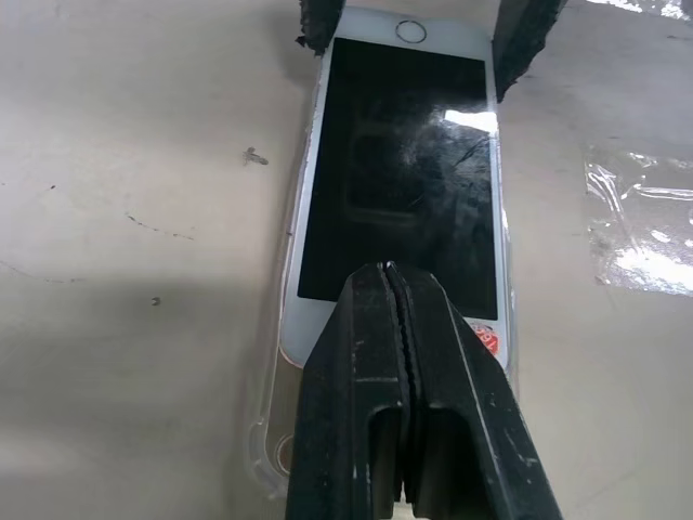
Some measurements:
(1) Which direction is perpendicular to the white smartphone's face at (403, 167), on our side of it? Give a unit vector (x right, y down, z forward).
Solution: (0.08, -0.35, -0.93)
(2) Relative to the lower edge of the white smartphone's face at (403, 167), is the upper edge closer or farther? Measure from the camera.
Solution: farther
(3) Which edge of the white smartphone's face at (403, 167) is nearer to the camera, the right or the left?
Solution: left
